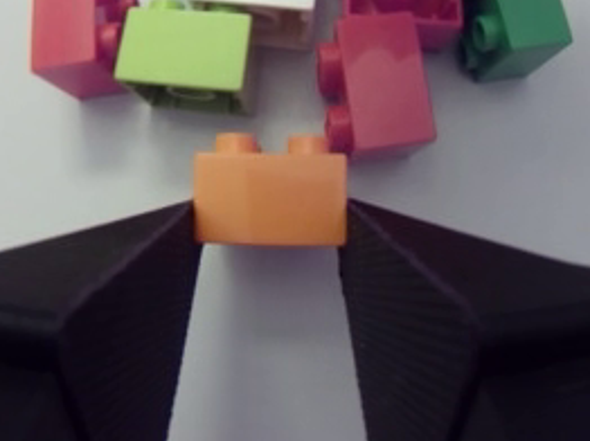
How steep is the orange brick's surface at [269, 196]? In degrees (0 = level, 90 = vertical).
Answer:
6°
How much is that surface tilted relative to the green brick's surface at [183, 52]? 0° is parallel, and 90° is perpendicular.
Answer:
5°
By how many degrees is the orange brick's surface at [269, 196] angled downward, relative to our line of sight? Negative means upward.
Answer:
3
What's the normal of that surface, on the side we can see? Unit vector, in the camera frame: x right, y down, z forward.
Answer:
x=0.02, y=0.10, z=-0.99
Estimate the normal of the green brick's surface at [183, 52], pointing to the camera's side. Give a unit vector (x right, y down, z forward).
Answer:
x=0.00, y=0.01, z=-1.00
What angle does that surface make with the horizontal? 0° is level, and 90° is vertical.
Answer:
1°
